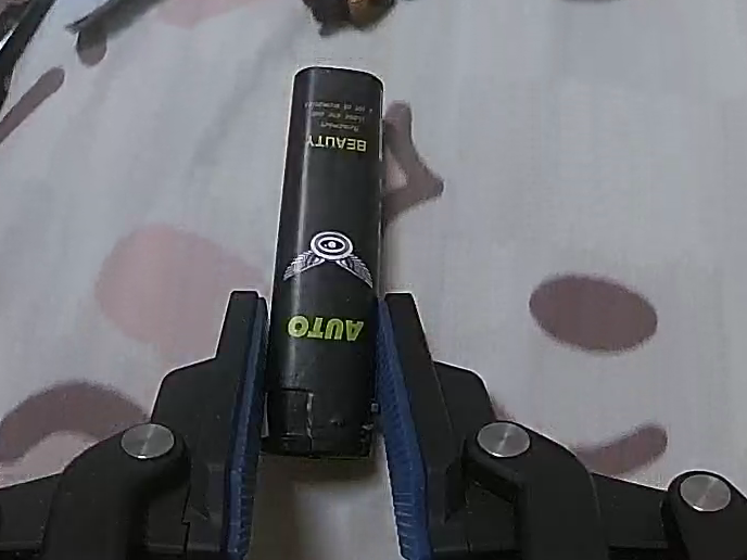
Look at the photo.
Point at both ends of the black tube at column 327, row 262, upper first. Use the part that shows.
column 336, row 67 and column 316, row 456

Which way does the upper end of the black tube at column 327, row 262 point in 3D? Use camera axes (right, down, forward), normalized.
(0.02, -0.94, 0.34)

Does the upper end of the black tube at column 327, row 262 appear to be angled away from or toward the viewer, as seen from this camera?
Away from the viewer.

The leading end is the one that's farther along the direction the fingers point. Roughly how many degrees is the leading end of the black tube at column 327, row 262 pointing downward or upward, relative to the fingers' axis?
44 deg upward.

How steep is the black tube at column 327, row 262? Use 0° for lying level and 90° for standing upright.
2 deg.

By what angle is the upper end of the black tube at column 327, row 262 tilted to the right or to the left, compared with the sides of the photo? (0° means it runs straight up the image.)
3 deg to the right.

